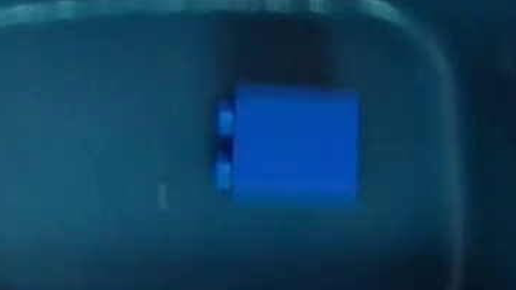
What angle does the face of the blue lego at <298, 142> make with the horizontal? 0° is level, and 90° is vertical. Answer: 4°
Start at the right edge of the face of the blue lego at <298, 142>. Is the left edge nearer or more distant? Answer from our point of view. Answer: Nearer
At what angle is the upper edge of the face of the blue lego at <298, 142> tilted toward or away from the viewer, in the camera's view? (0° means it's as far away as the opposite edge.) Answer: 3° away from the viewer
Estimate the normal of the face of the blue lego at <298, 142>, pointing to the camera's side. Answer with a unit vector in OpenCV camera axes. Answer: x=0.09, y=-0.04, z=-1.00
